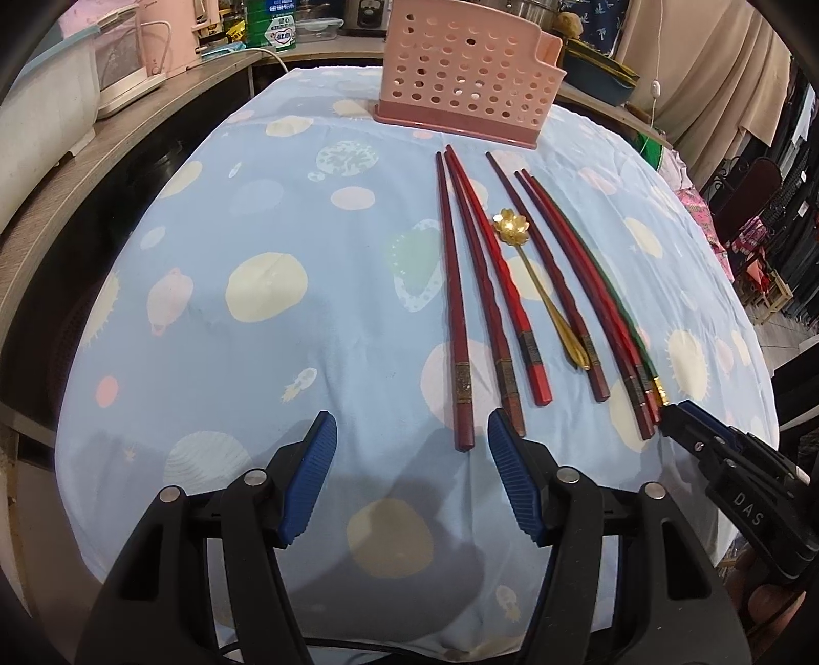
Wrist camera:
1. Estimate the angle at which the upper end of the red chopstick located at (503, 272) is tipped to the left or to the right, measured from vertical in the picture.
21° left
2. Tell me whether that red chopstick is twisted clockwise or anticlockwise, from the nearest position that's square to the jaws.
anticlockwise
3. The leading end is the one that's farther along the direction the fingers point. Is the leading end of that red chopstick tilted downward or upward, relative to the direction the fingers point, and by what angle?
46° up
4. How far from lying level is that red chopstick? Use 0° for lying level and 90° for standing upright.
0°
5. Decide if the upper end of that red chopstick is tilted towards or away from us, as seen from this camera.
away
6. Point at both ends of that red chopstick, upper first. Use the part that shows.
(447, 145) and (545, 405)
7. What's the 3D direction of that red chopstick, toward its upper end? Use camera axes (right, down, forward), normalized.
x=-0.13, y=-0.87, z=0.47
